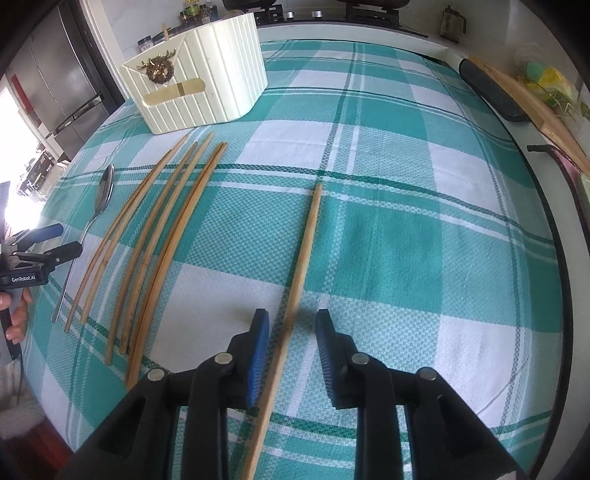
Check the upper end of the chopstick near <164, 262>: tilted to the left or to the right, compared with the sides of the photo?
to the right
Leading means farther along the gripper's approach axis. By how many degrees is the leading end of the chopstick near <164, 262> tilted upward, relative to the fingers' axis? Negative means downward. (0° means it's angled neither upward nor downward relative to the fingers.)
52
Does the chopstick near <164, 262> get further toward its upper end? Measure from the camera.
yes
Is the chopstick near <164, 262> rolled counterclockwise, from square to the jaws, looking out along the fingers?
no
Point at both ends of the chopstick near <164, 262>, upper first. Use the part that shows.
<224, 142> and <130, 391>
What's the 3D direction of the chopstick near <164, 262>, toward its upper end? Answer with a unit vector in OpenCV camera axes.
[0.21, -0.87, 0.44]
